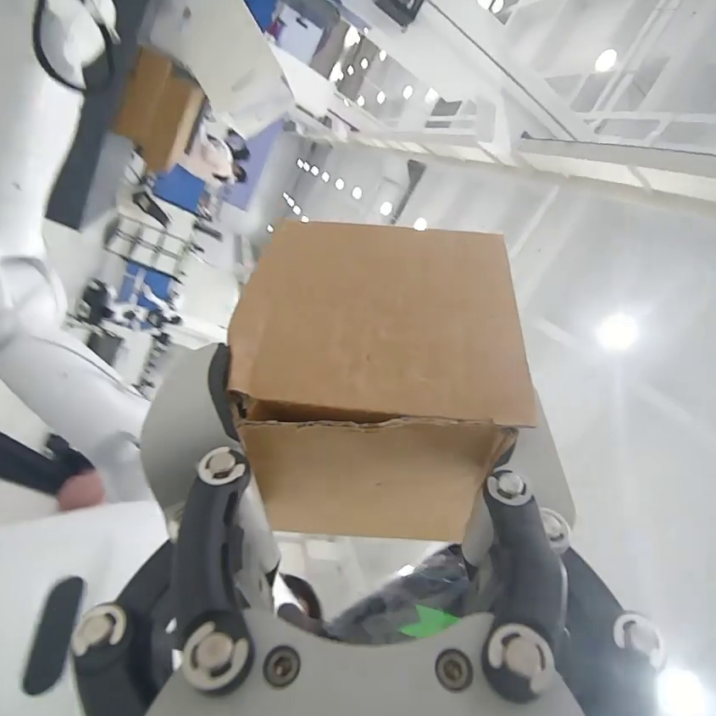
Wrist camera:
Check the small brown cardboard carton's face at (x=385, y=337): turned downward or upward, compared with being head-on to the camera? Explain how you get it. Normal (right, down, forward): [0.01, -0.63, -0.78]
Result: Upward.
